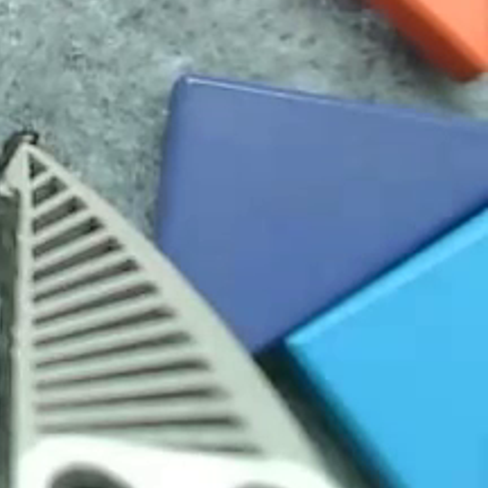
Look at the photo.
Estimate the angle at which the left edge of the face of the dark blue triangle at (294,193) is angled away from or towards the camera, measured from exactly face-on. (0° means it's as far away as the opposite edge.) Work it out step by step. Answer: Normal (right, down, forward): [0.22, -0.06, -0.97]
Result: 15 deg towards the camera.
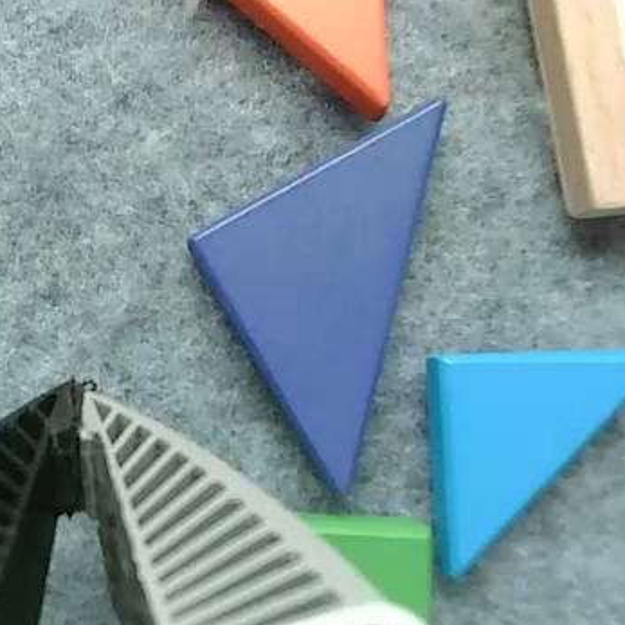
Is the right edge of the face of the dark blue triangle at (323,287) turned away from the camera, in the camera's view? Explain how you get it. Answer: Normal (right, down, forward): [0.16, -0.07, -0.98]
Result: Yes.
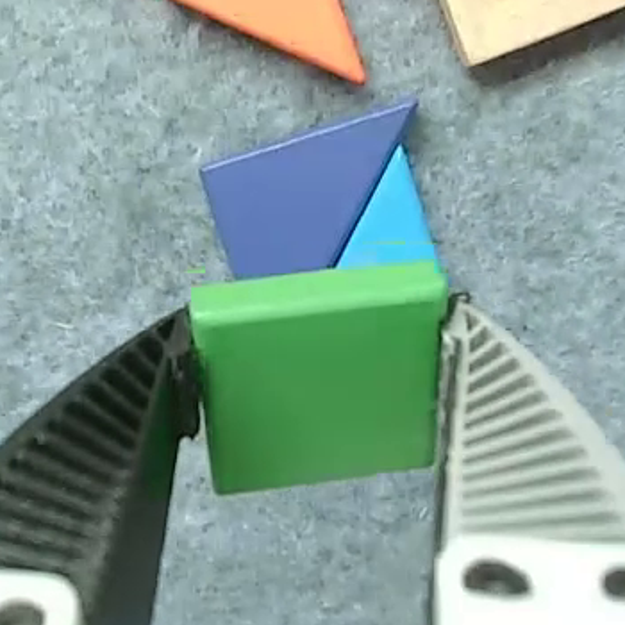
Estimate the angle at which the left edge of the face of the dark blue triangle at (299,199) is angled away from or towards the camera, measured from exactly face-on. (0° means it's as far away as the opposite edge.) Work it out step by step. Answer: Normal (right, down, forward): [-0.06, 0.26, -0.96]
Result: 4 deg away from the camera.
